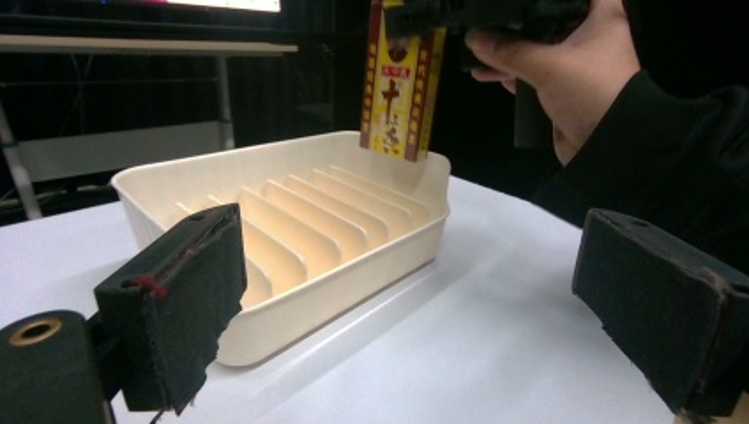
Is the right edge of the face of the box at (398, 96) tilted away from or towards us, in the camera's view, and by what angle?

towards by 37°

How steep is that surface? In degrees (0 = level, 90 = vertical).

88°

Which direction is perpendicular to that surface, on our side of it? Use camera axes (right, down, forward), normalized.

[-0.64, 0.23, -0.73]

